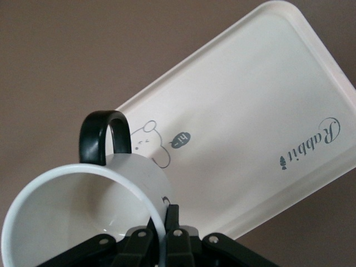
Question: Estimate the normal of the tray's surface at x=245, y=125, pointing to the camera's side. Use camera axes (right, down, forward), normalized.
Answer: x=-0.11, y=0.02, z=-0.99

